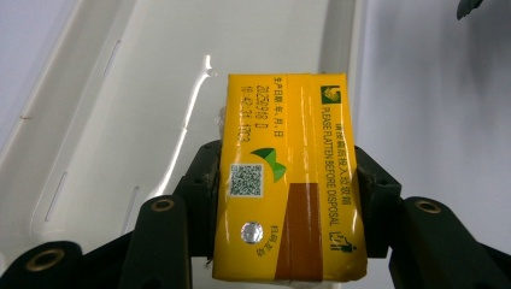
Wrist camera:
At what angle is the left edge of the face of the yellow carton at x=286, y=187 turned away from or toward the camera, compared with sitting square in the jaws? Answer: 1° away from the camera
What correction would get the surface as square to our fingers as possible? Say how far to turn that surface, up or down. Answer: turn it 40° down
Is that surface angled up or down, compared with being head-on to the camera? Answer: up
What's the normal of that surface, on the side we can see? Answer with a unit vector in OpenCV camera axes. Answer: x=-0.02, y=-0.36, z=-0.93
